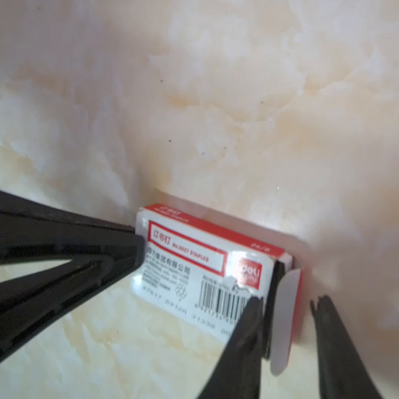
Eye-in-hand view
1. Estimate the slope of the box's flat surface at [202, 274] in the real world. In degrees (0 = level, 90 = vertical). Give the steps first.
Normal (right, down, forward): [-0.65, 0.14, -0.74]
Up: [-0.60, 0.16, -0.78]
Result: 4 degrees
